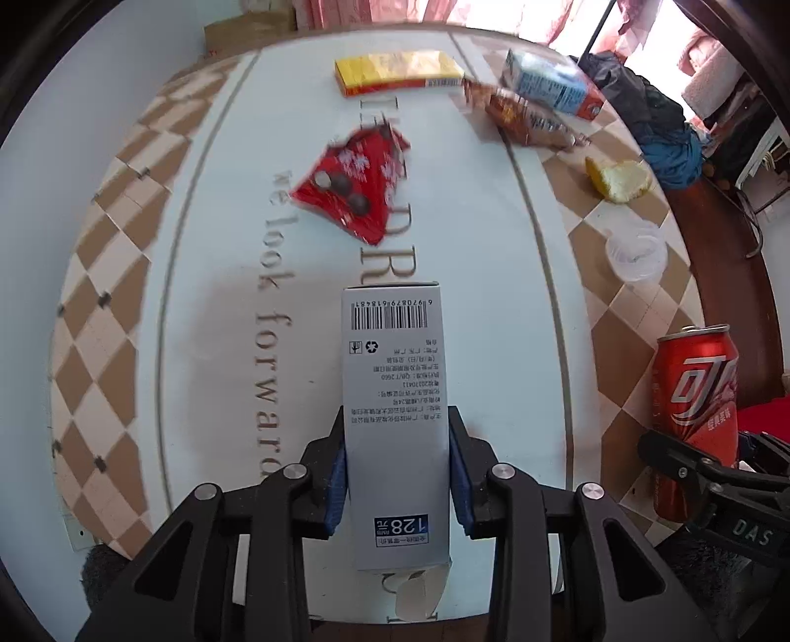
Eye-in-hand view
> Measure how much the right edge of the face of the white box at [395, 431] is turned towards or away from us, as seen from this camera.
4° away.
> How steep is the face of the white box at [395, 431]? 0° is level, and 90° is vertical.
3°.
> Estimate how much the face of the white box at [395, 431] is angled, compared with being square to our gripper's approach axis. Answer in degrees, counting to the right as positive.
4
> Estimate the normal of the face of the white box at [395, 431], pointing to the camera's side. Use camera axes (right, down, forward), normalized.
(0.06, -0.24, -0.97)
